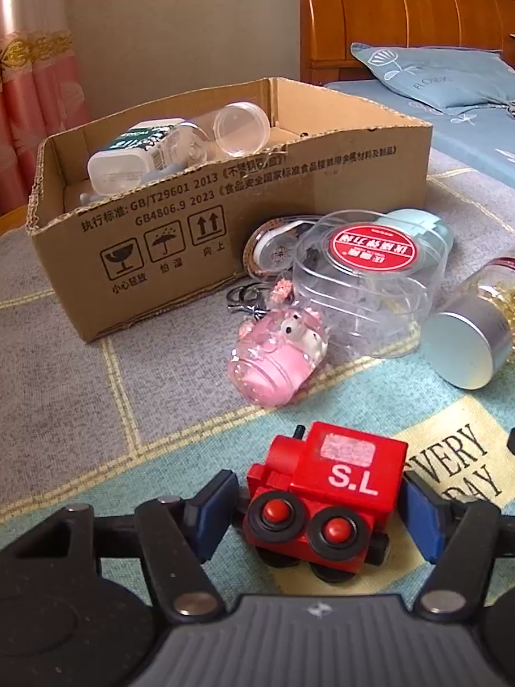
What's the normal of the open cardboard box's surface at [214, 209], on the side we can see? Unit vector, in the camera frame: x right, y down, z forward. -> (0.45, 0.61, -0.65)
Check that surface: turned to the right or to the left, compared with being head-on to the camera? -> to the right
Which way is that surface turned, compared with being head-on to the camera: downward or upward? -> downward
